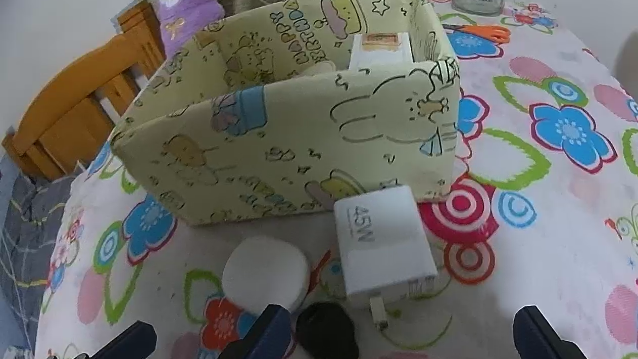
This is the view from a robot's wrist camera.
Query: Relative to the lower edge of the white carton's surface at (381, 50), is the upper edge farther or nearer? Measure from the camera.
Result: farther
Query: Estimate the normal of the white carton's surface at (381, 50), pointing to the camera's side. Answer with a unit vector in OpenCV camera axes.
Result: (-0.21, -0.63, -0.75)
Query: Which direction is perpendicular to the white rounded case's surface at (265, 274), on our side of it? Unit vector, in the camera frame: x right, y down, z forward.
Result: (-0.26, -0.61, -0.75)
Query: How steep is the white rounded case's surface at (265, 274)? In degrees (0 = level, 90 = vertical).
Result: 2°
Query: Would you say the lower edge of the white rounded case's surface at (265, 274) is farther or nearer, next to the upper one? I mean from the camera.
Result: nearer
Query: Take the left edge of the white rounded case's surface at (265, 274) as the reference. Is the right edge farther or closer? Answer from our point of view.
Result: closer
